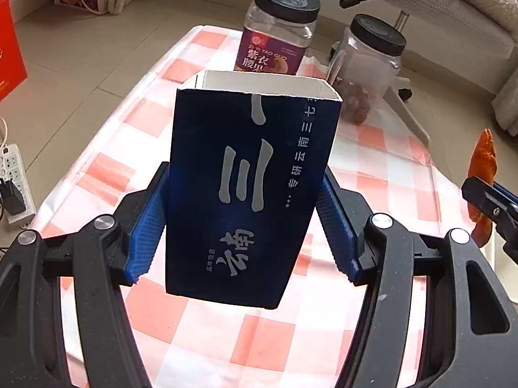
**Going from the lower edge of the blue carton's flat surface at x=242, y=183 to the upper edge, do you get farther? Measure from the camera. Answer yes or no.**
no

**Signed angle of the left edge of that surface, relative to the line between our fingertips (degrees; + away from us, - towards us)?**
2

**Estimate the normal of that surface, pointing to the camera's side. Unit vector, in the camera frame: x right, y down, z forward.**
[0.04, 0.45, -0.89]

